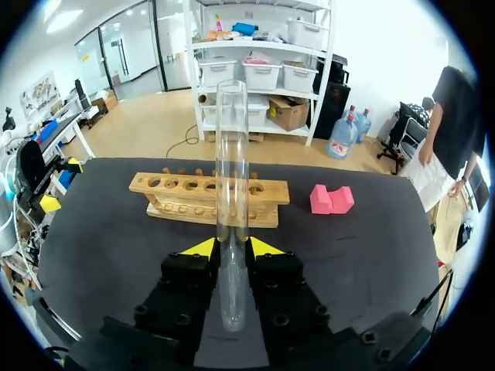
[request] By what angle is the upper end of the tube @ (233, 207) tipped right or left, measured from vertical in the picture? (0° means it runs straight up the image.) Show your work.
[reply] Ends: upper (233, 80); lower (233, 331)
Result: 0°
